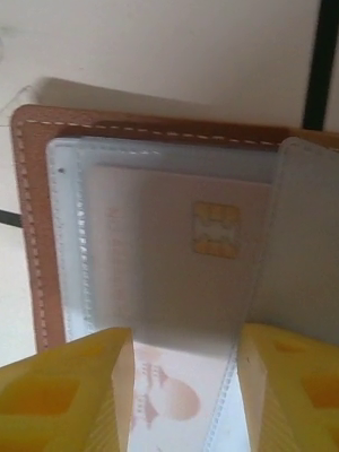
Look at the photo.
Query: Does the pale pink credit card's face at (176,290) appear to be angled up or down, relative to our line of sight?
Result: Down
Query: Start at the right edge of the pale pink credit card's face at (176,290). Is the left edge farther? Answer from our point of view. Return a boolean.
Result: True
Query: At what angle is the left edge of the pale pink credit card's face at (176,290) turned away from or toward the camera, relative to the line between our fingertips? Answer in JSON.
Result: {"direction": "away", "degrees": 17}
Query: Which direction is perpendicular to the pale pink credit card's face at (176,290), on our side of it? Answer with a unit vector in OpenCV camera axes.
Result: (-0.32, 0.43, -0.84)
